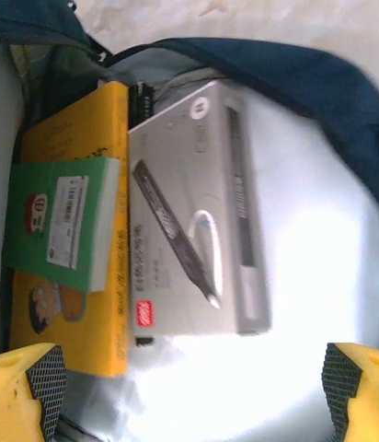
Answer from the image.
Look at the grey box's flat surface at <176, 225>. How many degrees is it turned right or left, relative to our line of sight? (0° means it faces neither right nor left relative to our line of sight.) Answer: 42° left
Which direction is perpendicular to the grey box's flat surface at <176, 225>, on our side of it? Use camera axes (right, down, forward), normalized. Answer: x=-0.64, y=-0.10, z=-0.77
